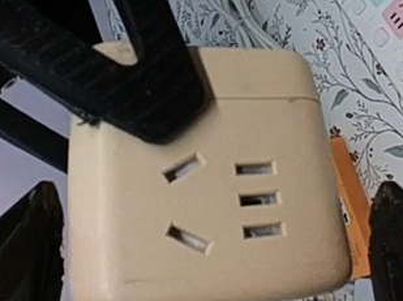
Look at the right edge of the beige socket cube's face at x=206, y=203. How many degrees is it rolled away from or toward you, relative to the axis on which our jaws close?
away by 13 deg
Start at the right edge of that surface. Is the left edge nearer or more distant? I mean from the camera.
nearer
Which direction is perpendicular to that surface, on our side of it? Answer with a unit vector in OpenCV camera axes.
x=0.19, y=-0.25, z=-0.95
